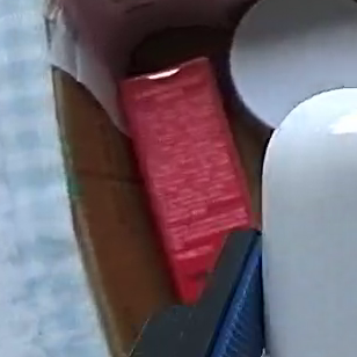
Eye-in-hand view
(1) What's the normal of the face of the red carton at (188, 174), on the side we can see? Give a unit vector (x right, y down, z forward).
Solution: (-0.14, -0.10, -0.98)
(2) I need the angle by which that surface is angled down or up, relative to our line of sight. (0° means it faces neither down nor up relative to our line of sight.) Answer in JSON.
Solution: {"direction": "up", "degrees": 6}
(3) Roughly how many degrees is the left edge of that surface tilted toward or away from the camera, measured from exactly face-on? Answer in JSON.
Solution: {"direction": "away", "degrees": 7}
